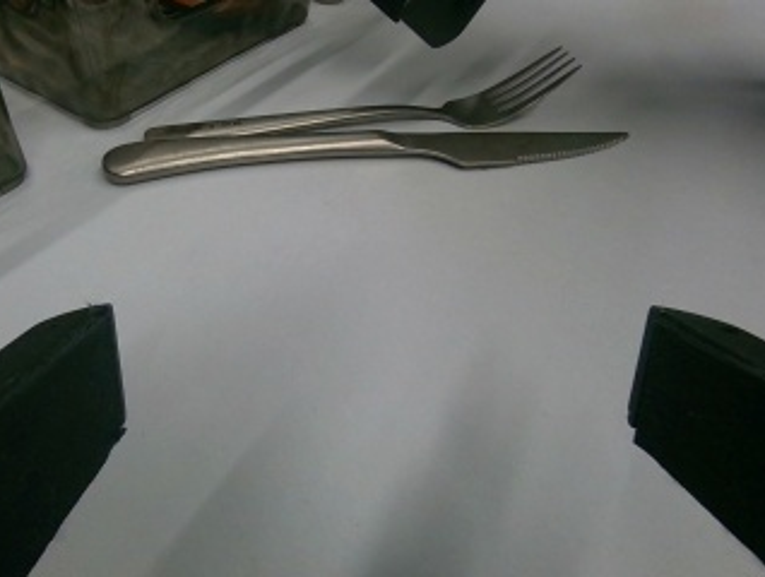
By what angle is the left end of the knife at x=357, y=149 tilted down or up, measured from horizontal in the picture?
1 degree down
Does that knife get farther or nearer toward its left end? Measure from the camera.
Nearer
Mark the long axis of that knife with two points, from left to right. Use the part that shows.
x=102, y=154 and x=625, y=145
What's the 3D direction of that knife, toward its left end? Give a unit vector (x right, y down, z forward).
x=-0.95, y=0.07, z=-0.31
